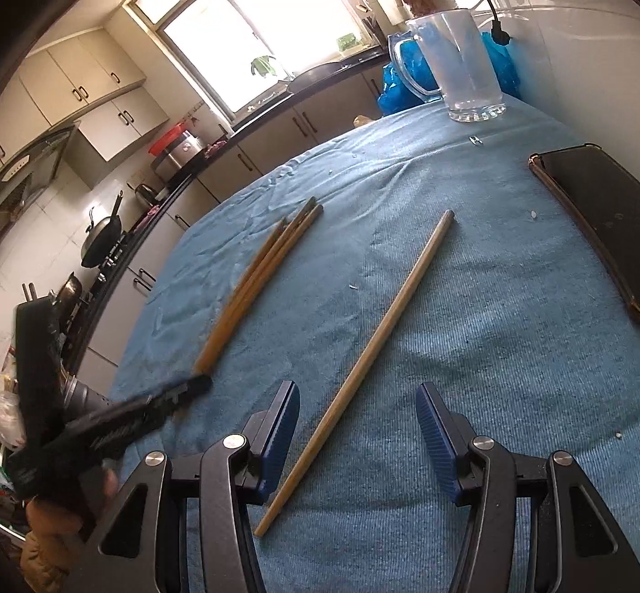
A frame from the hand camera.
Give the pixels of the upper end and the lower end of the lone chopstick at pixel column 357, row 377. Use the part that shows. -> column 450, row 210 and column 255, row 536
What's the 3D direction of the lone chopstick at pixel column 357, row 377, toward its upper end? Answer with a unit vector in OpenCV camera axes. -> [0.54, -0.80, 0.27]
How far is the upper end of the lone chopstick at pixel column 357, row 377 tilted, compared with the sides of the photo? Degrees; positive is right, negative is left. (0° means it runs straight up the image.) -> 31
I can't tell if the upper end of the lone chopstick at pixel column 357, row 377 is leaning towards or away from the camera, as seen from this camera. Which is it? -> Away
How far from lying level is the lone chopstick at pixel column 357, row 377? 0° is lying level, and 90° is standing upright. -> 0 deg
